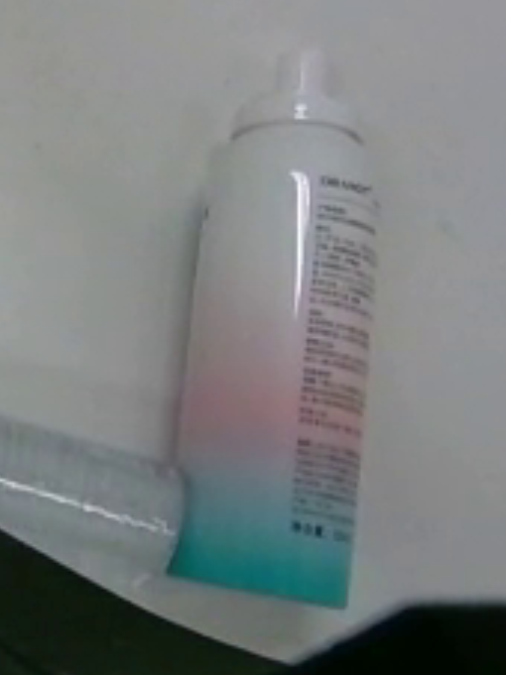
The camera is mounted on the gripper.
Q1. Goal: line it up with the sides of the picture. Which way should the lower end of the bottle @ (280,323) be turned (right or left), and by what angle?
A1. Turn it 4 degrees right

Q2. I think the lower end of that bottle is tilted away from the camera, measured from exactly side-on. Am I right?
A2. No

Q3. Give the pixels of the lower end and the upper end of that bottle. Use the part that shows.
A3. (260,594) and (298,52)

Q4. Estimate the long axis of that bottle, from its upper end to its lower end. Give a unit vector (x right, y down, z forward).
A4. x=-0.08, y=0.97, z=-0.23

